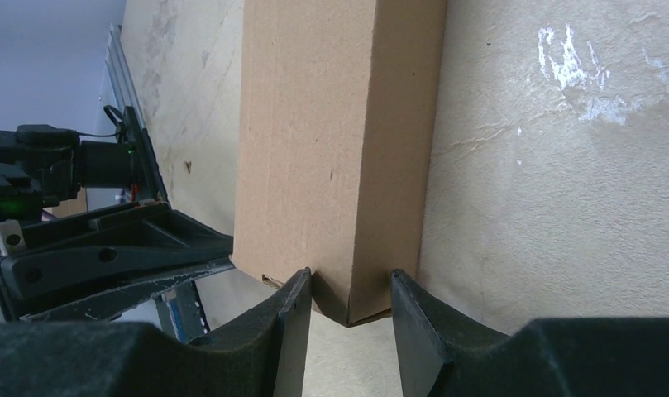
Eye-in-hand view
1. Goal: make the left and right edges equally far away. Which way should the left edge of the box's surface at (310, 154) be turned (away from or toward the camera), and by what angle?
Turn it toward the camera by 52°
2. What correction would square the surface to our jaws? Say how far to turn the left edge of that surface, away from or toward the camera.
Turn it toward the camera by 44°
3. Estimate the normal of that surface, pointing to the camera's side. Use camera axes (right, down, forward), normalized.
[-0.74, 0.01, -0.67]
